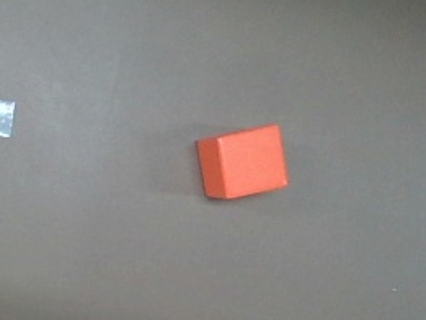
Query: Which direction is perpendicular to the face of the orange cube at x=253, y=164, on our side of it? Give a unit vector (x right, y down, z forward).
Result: [0.35, -0.03, -0.94]
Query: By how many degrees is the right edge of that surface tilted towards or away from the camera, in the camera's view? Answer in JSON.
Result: {"direction": "away", "degrees": 24}
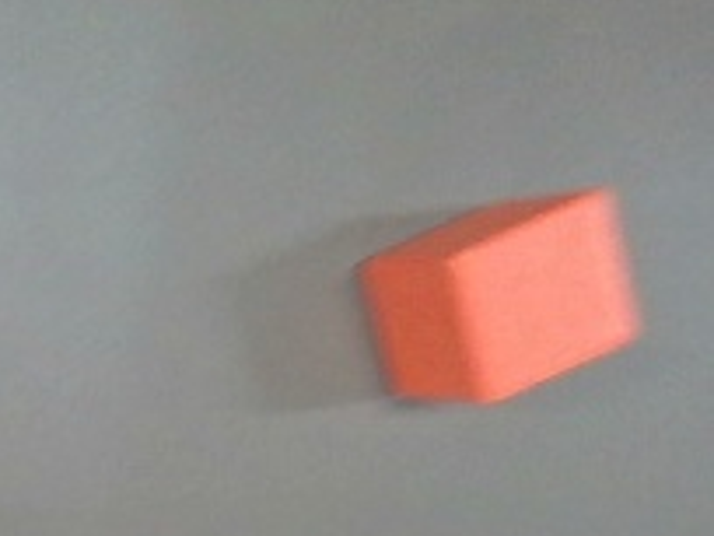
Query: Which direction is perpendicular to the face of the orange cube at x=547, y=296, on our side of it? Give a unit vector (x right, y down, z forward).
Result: [0.52, -0.02, -0.86]
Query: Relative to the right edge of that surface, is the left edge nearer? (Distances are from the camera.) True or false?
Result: true
